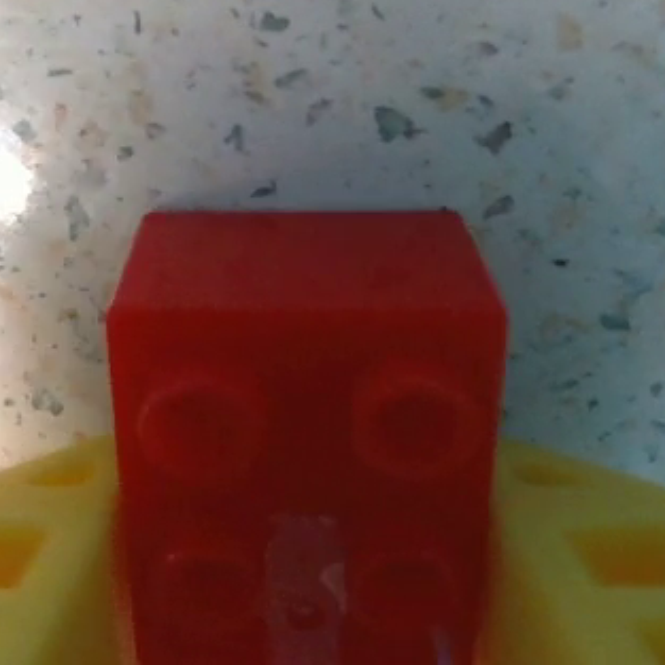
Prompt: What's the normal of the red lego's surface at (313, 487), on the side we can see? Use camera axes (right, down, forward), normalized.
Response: [0.02, 0.46, -0.89]

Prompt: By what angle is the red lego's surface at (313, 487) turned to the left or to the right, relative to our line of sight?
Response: 0°

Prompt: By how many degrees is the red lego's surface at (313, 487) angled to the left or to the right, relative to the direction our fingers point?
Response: left by 1°

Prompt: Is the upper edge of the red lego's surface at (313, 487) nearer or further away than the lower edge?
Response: nearer

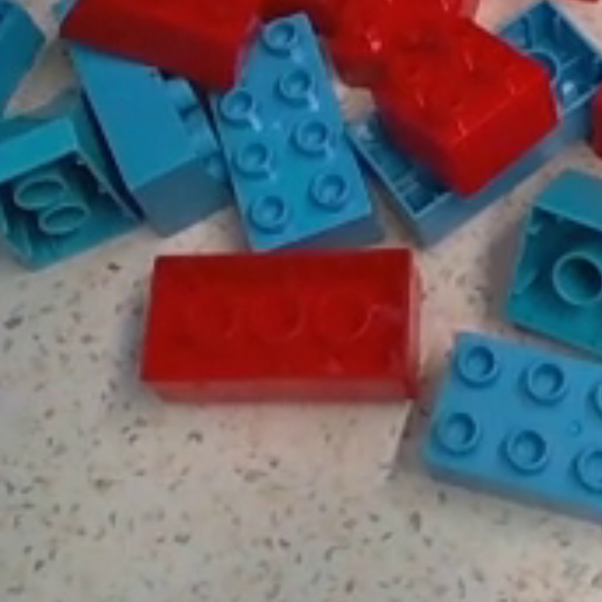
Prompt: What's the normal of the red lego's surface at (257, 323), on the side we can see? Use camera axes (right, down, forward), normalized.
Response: [-0.20, -0.34, -0.92]

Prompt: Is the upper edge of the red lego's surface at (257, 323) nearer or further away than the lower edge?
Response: further away

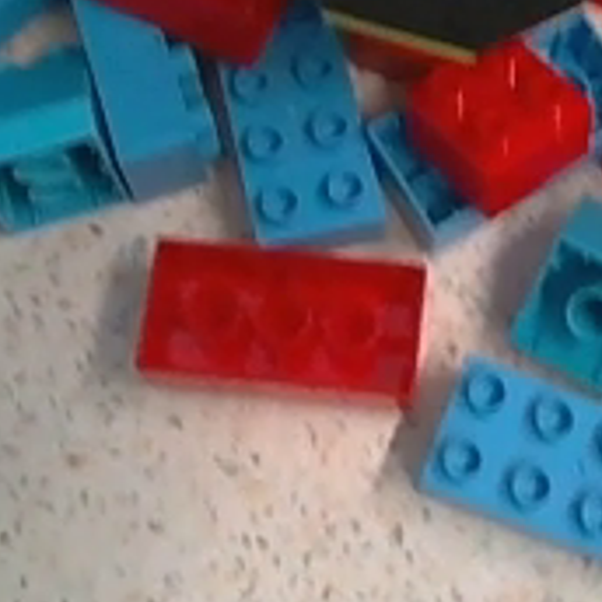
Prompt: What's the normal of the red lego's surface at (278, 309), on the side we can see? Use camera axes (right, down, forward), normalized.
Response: [-0.01, -0.18, -0.98]

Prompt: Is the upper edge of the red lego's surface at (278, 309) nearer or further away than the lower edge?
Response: further away

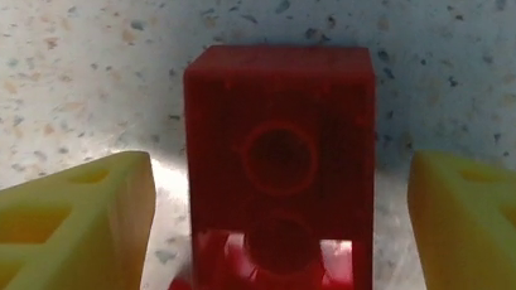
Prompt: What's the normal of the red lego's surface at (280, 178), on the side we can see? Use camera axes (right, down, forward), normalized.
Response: [-0.15, 0.41, -0.90]

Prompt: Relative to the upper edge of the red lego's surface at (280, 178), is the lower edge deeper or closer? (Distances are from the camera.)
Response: deeper

